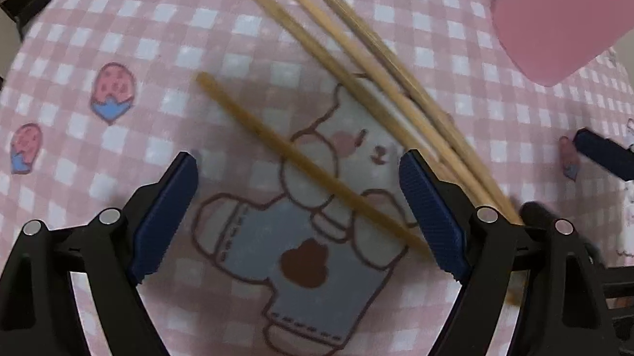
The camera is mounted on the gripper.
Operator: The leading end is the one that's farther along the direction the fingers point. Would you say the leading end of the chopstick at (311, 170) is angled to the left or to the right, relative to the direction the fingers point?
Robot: Left
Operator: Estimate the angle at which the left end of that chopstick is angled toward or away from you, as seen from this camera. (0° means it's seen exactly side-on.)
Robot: 2° toward
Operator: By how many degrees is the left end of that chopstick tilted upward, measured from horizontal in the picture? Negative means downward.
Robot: 37
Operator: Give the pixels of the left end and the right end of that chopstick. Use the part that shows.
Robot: (195, 76) and (432, 253)
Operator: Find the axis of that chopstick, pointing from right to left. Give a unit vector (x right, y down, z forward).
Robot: (-0.80, -0.60, -0.05)
